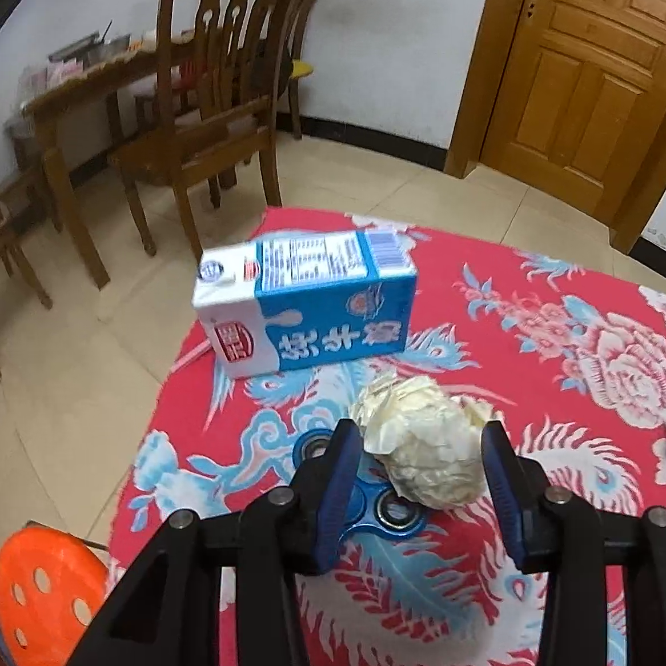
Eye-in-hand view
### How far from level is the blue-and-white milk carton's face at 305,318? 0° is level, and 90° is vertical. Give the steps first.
Normal (right, down, forward): (0.15, 0.77, -0.62)
Up: (-0.04, -0.62, -0.78)
Result: 90°

